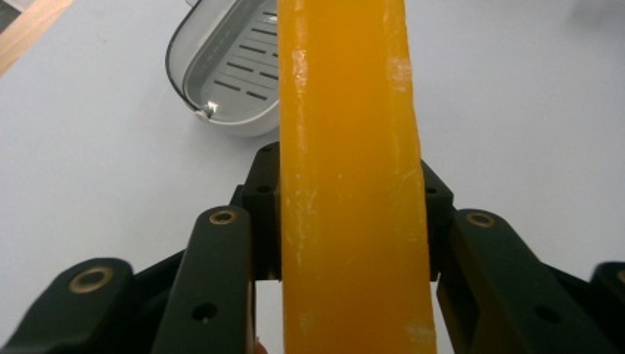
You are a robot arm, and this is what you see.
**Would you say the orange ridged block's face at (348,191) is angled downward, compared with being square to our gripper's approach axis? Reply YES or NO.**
NO

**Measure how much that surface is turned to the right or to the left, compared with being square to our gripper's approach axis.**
To the right by 1°

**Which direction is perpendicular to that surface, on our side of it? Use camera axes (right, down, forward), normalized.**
(0.02, -0.17, -0.99)

